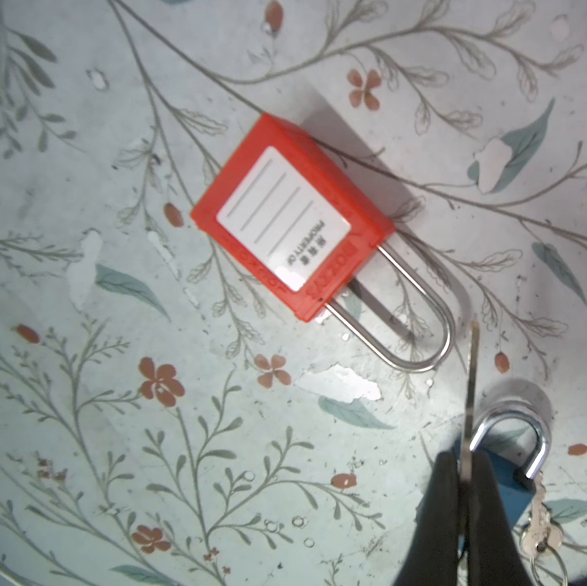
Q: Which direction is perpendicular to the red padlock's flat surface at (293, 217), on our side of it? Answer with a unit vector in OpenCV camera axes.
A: [-0.45, 0.27, -0.85]
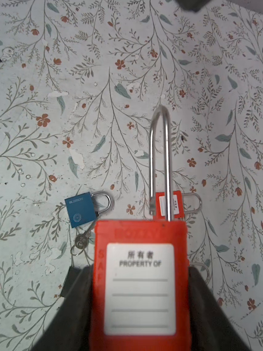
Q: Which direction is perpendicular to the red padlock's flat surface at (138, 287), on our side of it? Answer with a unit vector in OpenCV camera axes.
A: [-0.01, -0.15, -0.99]
